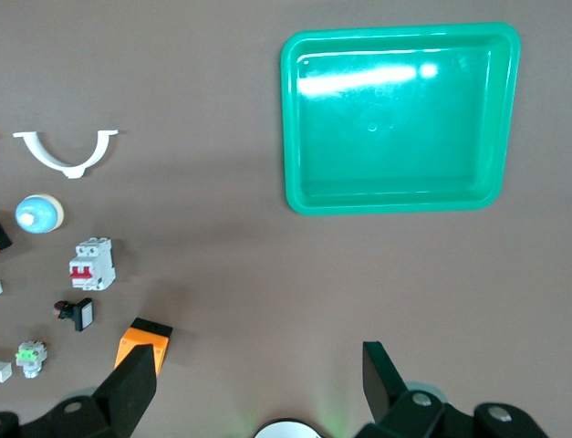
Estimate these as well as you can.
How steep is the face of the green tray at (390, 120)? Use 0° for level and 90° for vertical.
0 deg.

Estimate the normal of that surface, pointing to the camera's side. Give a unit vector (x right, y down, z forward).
x=0.00, y=0.28, z=-0.96

